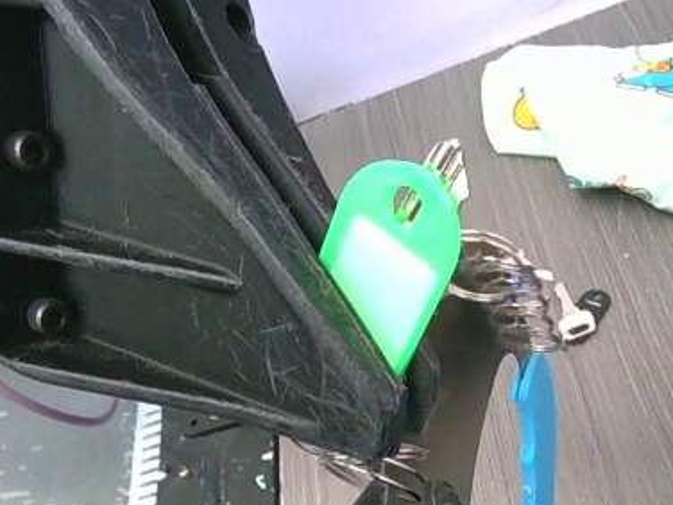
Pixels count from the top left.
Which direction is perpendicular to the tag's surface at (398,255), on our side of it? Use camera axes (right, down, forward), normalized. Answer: (-0.60, 0.12, -0.79)
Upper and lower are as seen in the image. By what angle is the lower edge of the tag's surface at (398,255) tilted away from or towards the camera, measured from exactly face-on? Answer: 8° away
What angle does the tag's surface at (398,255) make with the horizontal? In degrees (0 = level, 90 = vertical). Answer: 46°
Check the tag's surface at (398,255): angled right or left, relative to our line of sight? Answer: left
